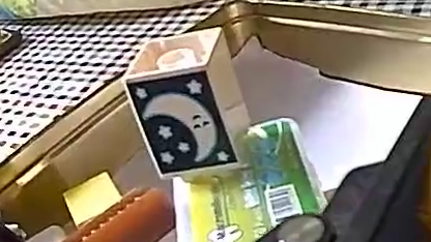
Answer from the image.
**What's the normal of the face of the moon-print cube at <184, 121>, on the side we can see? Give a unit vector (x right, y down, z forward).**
(-0.15, 0.49, -0.86)

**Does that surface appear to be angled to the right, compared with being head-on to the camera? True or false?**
false

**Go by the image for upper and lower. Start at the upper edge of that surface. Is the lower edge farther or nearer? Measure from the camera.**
farther

